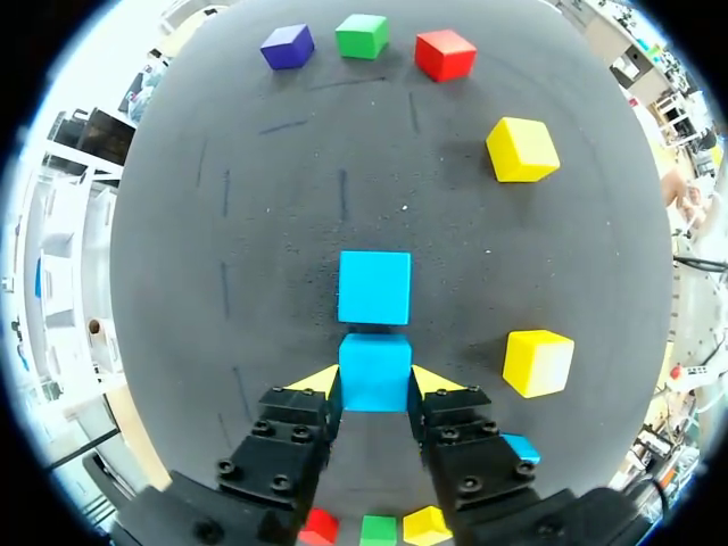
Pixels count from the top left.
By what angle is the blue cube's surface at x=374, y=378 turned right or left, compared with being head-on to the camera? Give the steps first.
Normal (right, down, forward): [-0.07, -0.02, -1.00]
Result: 2° left
